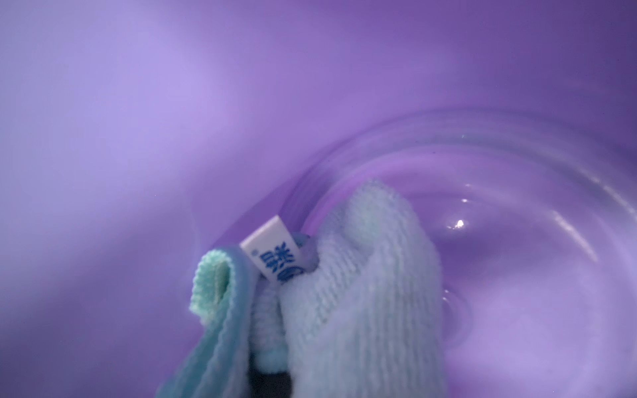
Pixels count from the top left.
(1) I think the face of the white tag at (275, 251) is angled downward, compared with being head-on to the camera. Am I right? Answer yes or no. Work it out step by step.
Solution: Normal (right, down, forward): [0.10, 0.16, -0.98]
Result: yes
